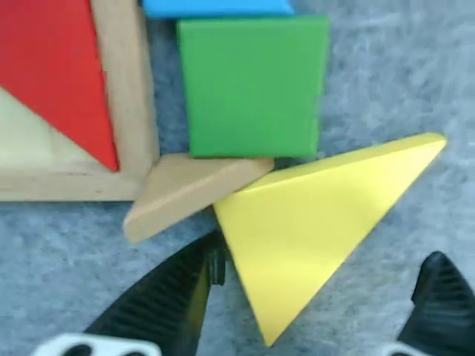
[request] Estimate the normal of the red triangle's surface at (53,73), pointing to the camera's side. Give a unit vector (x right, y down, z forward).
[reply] (0.02, 0.46, -0.89)
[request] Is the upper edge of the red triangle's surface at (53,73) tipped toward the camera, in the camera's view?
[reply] yes
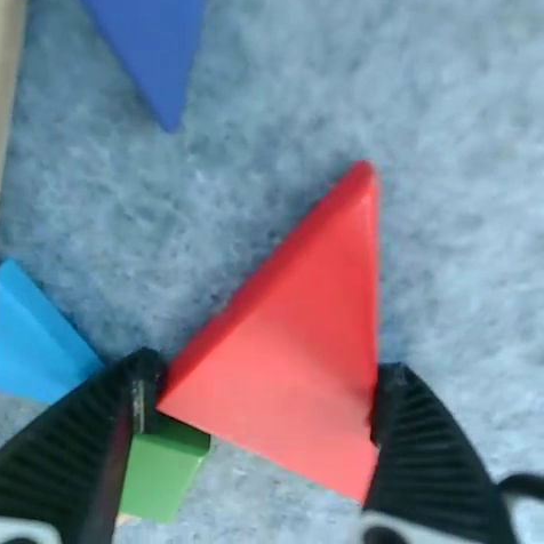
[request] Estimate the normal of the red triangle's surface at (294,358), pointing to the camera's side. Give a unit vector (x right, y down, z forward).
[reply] (0.07, 0.58, -0.81)
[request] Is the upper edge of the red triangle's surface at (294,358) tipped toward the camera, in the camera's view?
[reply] yes
